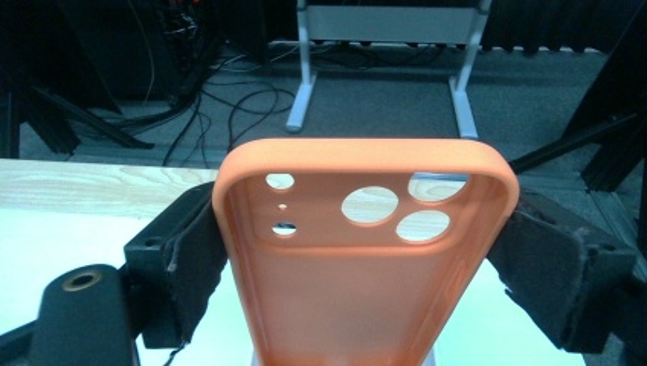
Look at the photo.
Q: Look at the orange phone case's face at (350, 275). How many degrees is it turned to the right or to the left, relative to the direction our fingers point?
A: 0 degrees.
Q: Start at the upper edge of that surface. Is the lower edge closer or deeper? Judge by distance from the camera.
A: Deeper.
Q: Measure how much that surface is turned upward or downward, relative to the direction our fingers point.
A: Down by 19 degrees.
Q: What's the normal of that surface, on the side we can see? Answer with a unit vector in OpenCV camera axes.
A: (0.00, 0.60, -0.80)
